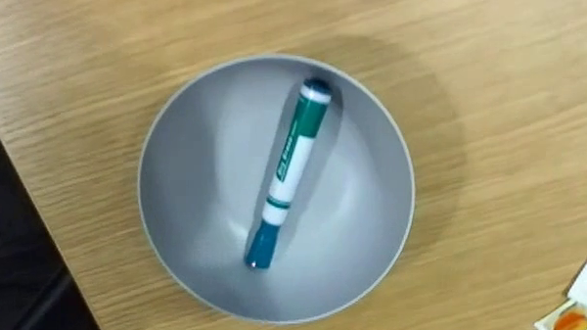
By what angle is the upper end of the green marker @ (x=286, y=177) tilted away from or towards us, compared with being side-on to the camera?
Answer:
Towards us by 18 deg.
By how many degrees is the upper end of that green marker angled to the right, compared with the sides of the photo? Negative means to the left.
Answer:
19
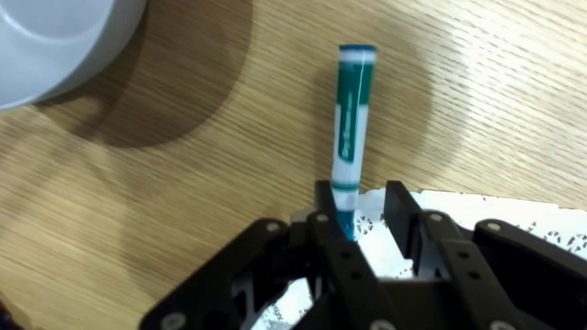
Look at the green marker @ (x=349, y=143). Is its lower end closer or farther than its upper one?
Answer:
Farther.
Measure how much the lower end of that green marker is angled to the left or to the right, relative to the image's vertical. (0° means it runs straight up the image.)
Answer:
To the left by 4 deg.
